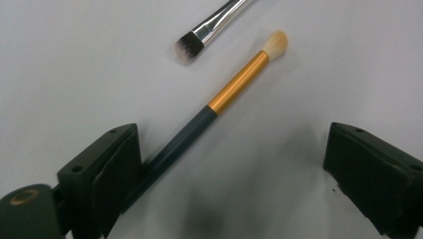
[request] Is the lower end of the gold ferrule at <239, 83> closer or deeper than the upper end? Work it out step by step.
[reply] Ends: lower <213, 109>; upper <267, 54>
Axis, upper to lower (right, down, forward): (-0.69, 0.72, -0.08)
Result: Closer.
